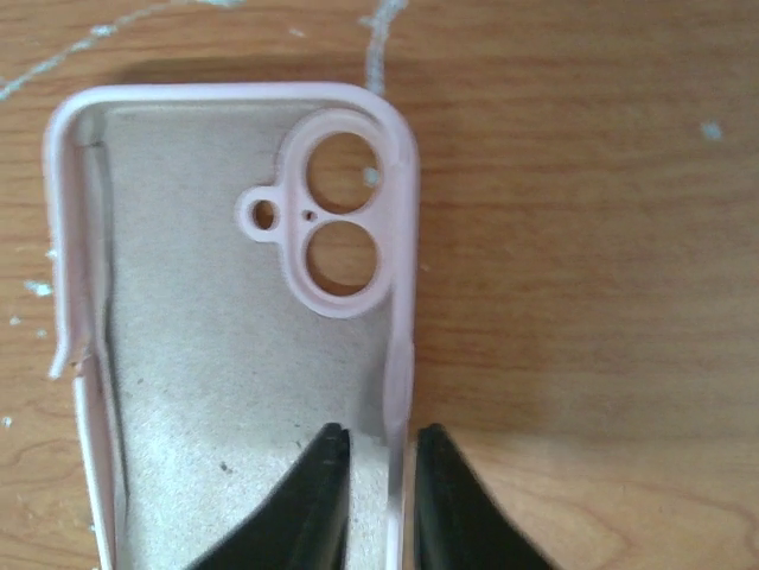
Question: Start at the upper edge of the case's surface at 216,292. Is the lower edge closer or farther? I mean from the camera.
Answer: Farther

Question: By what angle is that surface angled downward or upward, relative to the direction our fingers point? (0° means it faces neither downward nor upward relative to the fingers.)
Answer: Upward by 15°

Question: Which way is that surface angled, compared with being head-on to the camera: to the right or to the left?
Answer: To the left

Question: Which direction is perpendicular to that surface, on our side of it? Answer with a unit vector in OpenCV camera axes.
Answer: (-0.13, 0.22, -0.97)

